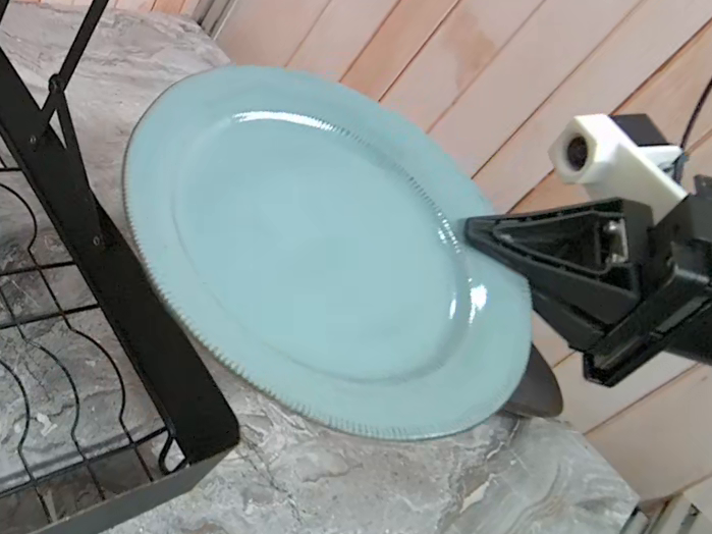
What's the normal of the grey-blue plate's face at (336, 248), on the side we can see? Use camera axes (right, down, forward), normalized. x=0.48, y=-0.55, z=-0.69
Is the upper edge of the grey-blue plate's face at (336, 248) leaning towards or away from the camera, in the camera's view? away
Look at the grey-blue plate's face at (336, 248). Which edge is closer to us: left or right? left
